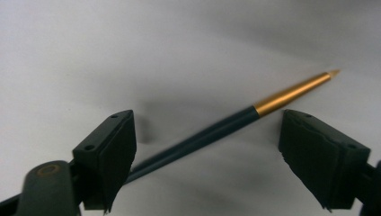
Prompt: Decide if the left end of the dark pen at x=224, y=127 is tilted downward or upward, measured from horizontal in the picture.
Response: Down.

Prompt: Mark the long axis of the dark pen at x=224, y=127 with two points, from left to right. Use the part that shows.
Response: x=123, y=178 and x=338, y=70

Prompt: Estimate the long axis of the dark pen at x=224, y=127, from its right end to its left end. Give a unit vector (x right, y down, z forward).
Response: (-0.86, 0.47, 0.18)

